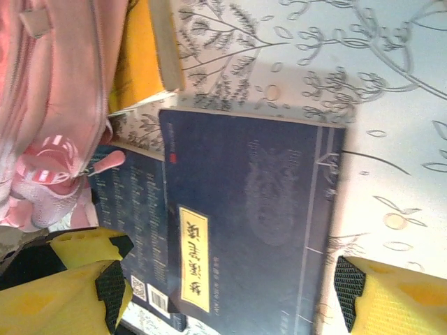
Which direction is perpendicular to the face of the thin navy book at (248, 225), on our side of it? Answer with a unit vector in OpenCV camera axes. x=-0.64, y=0.24, z=-0.73
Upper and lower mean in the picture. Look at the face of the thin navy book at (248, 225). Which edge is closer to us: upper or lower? upper
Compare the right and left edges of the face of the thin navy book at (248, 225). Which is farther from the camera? left
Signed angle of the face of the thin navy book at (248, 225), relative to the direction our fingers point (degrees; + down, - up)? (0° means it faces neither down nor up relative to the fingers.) -7
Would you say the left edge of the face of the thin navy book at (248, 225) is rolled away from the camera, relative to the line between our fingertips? yes
